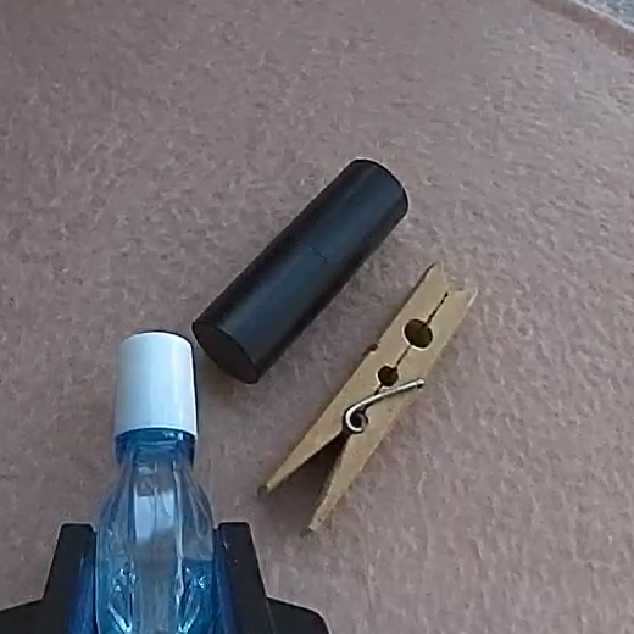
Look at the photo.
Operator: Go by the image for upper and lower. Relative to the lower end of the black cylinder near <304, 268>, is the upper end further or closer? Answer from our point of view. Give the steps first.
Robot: Ends: upper <391, 173>; lower <216, 363>
Axis, lower to upper (right, down, forward): (0.61, -0.68, 0.42)
Result: Further
